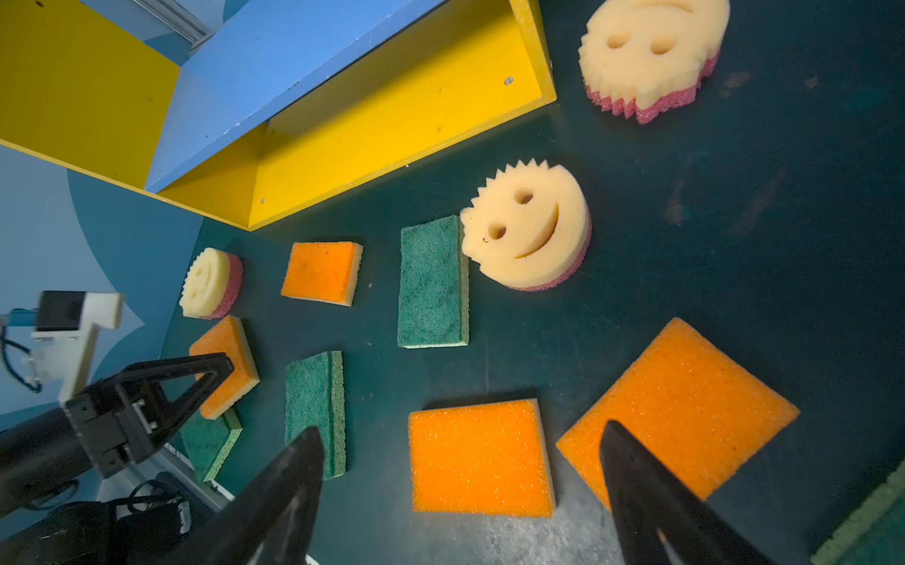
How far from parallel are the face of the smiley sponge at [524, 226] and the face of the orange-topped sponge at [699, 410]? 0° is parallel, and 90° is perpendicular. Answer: 2 deg
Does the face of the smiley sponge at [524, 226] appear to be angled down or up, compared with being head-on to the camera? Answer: up
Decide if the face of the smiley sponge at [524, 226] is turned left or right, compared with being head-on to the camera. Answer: left
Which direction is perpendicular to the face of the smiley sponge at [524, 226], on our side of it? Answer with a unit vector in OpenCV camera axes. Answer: x=-0.48, y=-0.22, z=-0.85
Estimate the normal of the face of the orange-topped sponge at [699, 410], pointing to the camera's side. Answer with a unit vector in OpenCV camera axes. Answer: x=-0.52, y=-0.23, z=-0.82
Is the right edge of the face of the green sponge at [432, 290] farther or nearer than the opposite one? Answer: nearer
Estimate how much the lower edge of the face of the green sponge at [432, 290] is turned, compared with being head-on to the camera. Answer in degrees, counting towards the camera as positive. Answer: 14
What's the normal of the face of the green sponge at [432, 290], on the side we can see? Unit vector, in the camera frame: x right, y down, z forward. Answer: x=-0.50, y=-0.22, z=-0.84
